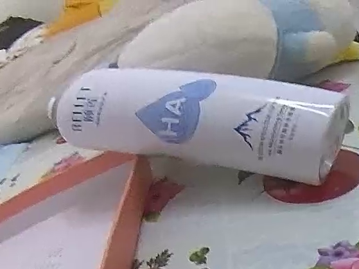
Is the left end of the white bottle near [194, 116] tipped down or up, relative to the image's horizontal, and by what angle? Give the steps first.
Ends: left [50, 105]; right [340, 145]
Result: 8° up

